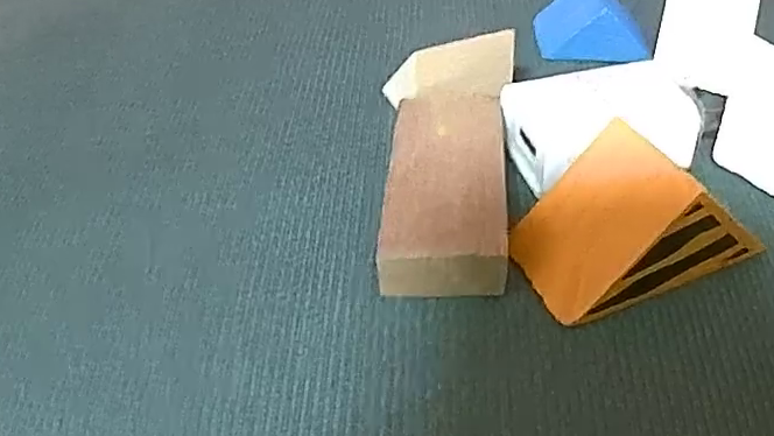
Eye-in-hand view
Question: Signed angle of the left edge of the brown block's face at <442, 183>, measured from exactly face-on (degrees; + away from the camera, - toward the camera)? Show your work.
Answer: Normal (right, down, forward): [-0.10, -0.72, -0.68]
Result: 4

